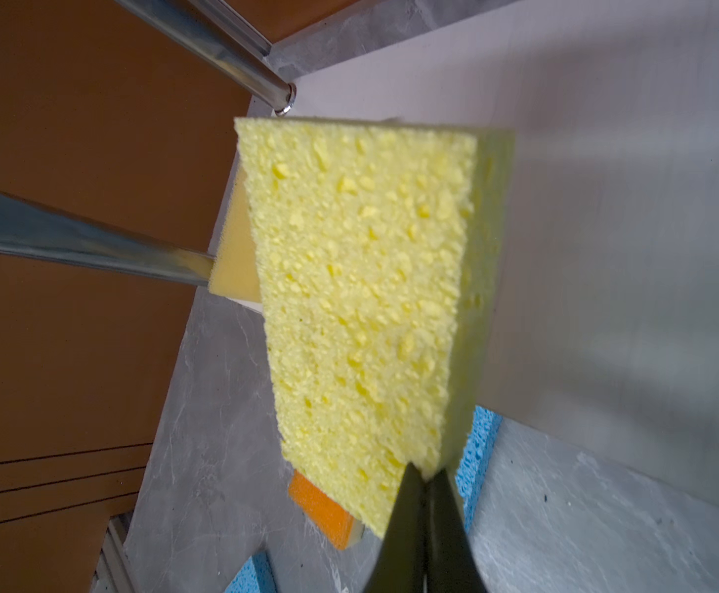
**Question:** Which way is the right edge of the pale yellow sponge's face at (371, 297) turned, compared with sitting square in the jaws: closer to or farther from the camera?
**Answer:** closer

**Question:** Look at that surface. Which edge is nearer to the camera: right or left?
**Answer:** right

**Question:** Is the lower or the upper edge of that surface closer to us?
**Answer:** upper

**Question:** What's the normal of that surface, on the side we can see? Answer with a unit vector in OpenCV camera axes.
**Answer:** [-0.66, 0.27, -0.70]

